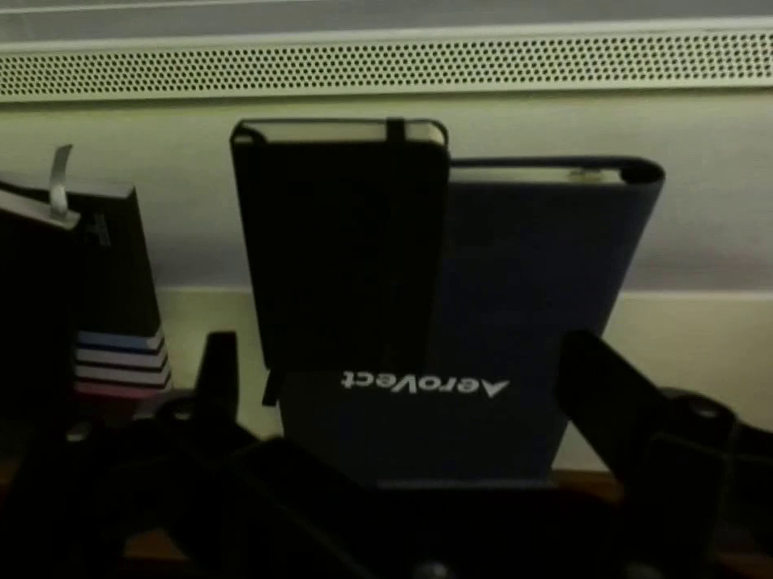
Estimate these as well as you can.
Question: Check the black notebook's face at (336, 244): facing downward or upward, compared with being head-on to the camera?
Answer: down

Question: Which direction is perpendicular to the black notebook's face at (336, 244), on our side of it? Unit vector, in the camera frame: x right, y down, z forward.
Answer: [-0.01, 0.67, -0.74]

